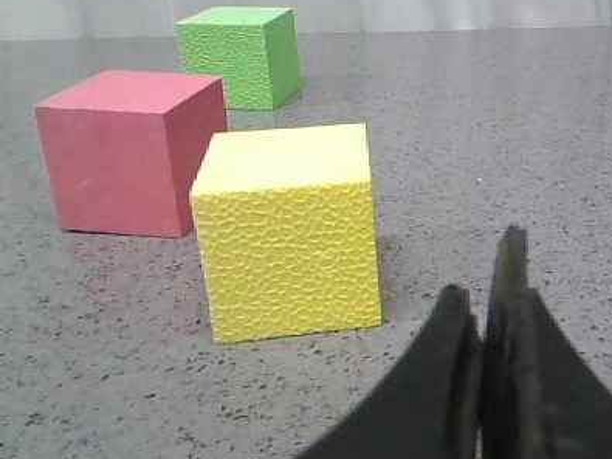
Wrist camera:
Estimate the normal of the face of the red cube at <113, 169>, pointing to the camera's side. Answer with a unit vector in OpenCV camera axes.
[-0.33, 0.45, -0.83]
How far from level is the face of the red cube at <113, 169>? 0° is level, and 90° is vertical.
90 deg
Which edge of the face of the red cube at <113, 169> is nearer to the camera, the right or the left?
the right edge
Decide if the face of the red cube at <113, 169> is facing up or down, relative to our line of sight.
down
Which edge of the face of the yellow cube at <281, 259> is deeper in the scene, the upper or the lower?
the lower edge
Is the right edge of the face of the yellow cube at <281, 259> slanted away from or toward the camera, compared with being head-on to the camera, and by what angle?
toward the camera by 3 deg
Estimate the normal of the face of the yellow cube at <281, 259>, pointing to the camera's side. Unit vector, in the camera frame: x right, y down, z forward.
[-0.02, 0.43, -0.90]
